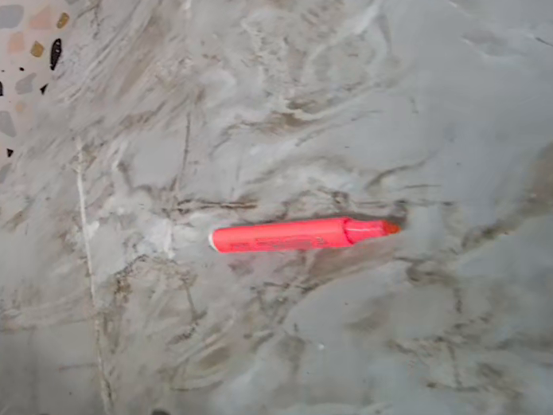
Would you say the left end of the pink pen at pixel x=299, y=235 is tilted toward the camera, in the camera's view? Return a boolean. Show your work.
Ends: left x=209, y=242; right x=399, y=227
Axis, right to left (right, down, forward): [-0.83, 0.12, 0.55]
Result: False
